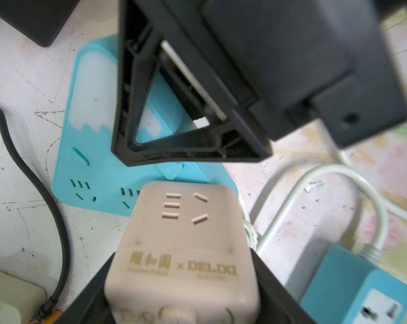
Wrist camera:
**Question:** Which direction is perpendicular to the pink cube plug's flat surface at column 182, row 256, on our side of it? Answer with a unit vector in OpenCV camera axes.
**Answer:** (0.09, -0.82, -0.57)

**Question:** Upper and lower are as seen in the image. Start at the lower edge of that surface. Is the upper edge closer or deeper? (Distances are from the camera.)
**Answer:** deeper

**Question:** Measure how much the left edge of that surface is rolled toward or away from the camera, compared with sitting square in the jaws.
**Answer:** toward the camera by 2°

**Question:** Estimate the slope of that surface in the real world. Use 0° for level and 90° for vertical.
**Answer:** 54°

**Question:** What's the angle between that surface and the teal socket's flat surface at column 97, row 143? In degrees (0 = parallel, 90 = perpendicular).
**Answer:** 86°

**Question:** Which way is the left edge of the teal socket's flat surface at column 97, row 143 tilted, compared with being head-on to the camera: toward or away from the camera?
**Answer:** away from the camera

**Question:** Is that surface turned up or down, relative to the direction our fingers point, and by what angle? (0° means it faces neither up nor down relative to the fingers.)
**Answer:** down by 3°

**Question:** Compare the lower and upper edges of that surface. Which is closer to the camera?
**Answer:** the upper edge

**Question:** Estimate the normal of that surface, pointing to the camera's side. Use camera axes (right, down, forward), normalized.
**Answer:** (-0.12, 0.50, -0.86)

